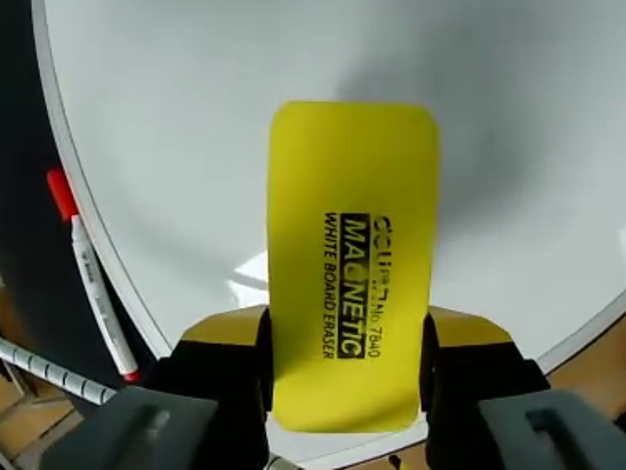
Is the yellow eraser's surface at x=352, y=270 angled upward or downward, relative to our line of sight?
Down
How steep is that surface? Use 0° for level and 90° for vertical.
6°
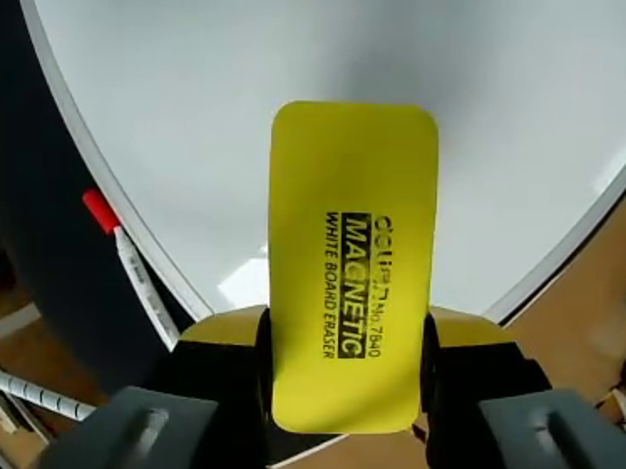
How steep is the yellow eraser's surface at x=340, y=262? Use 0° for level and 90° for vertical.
10°
